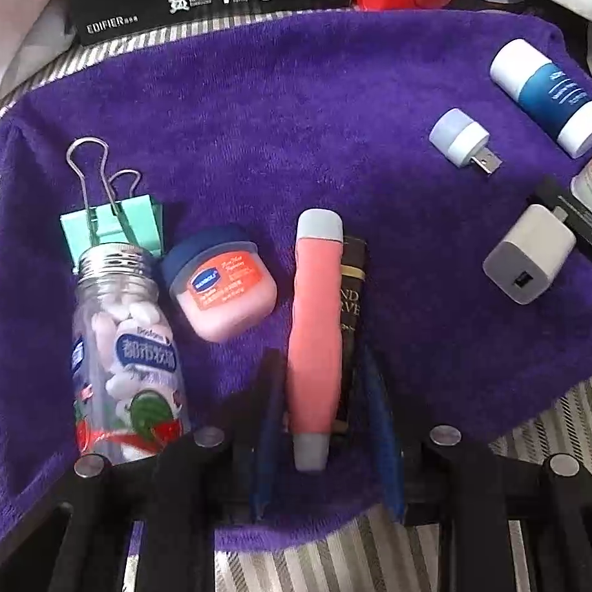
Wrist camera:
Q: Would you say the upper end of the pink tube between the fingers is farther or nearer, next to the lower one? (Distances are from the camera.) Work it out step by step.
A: Ends: upper (321,209); lower (309,471)
Axis, lower to upper (right, down, forward): (0.07, -0.90, 0.42)
Result: Farther.
